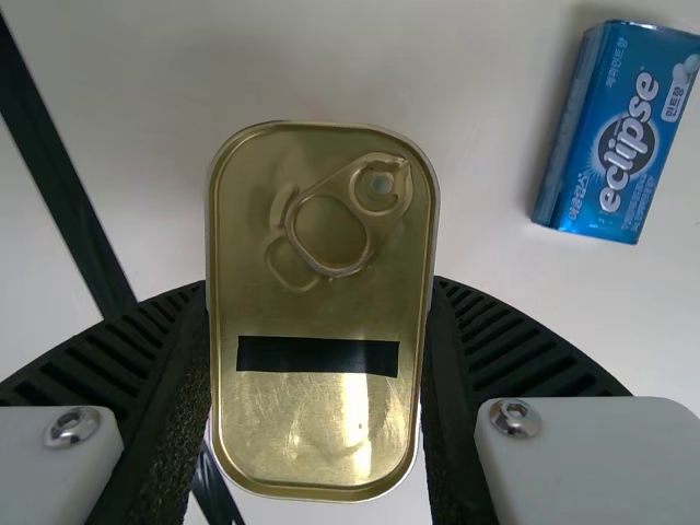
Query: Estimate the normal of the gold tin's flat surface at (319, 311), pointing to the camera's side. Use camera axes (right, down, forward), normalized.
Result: [-0.01, 0.13, -0.99]
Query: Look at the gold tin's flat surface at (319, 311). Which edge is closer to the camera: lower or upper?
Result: the upper edge
